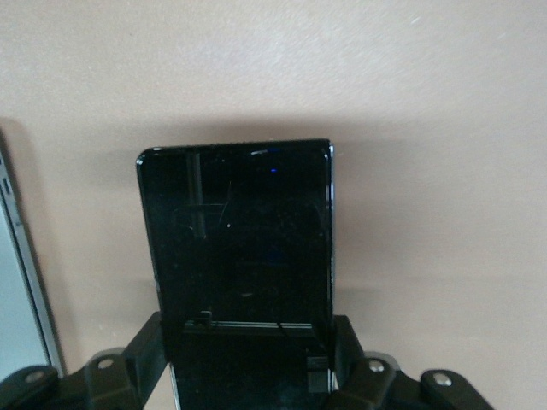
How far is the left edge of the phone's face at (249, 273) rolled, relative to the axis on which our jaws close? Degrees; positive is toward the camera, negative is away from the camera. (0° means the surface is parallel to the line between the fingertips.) -3
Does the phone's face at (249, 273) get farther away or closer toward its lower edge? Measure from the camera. Farther away
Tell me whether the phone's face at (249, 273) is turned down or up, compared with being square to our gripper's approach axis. Down
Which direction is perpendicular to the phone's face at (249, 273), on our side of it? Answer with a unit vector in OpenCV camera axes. x=-0.05, y=0.26, z=-0.96
